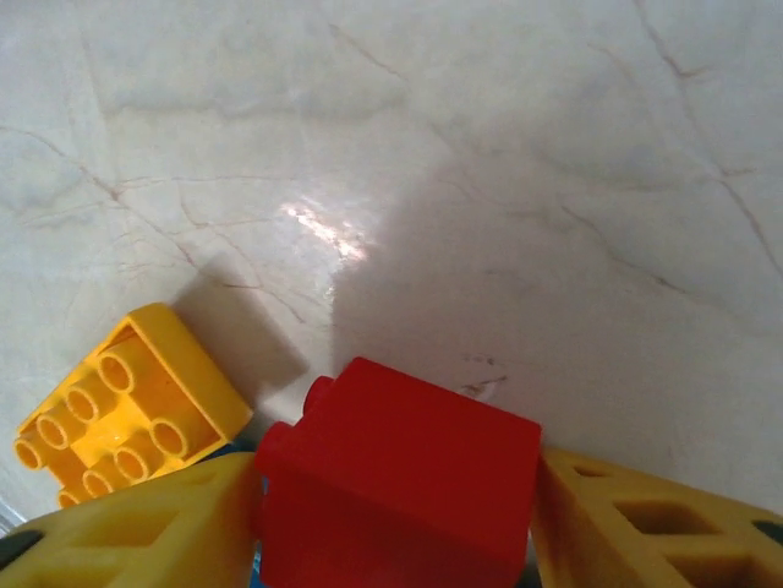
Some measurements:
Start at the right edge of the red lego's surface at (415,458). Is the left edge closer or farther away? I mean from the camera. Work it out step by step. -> Normal (right, down, forward): [0.18, -0.85, -0.50]
Result: closer
